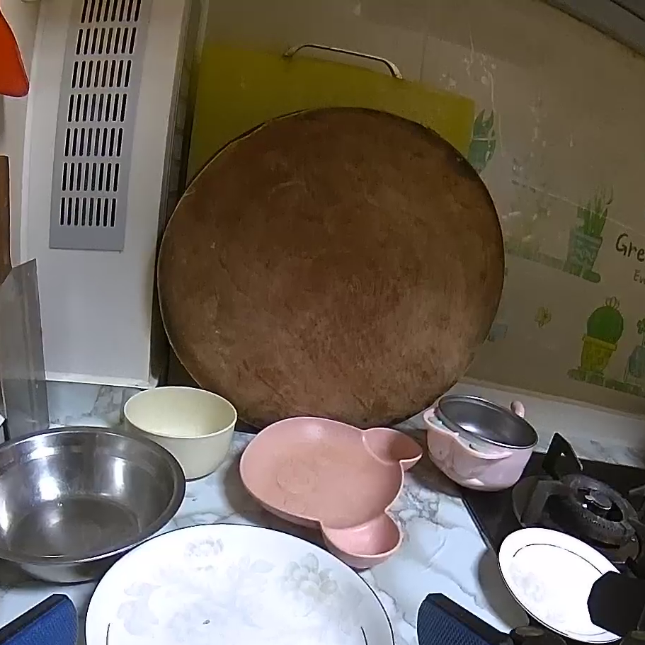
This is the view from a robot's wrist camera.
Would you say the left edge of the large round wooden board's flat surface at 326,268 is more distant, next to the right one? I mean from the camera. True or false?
False.
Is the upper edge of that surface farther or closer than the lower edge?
Closer.
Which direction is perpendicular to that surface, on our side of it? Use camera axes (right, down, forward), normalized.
x=0.23, y=0.35, z=-0.91
